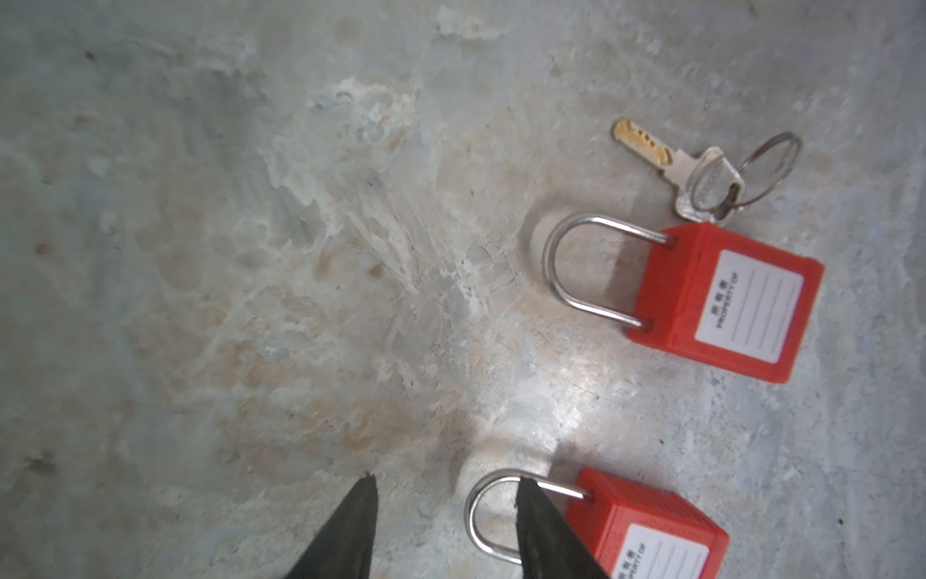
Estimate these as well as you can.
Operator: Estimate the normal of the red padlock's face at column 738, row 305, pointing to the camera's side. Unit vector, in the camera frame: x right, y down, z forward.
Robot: (0.13, 0.05, -0.99)
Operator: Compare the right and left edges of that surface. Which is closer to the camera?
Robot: The left edge.
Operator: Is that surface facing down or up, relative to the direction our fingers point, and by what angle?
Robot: Up by 21°.
